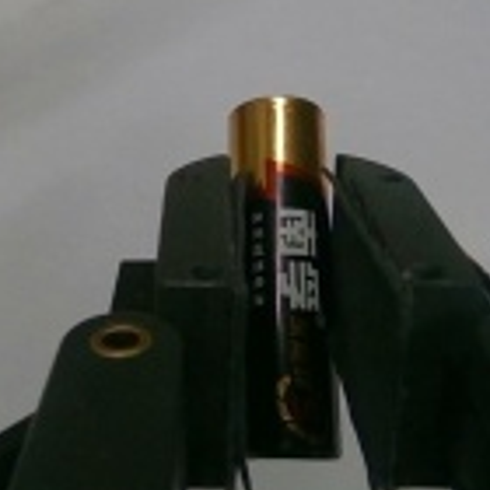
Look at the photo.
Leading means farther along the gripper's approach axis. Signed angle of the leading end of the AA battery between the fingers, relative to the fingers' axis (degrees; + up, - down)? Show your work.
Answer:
Ends: upper (277, 98); lower (295, 456)
Axis, lower to upper (right, down, forward): (-0.03, -0.97, 0.24)
Fingers: (-0.05, -0.38, 0.92)
Result: 54
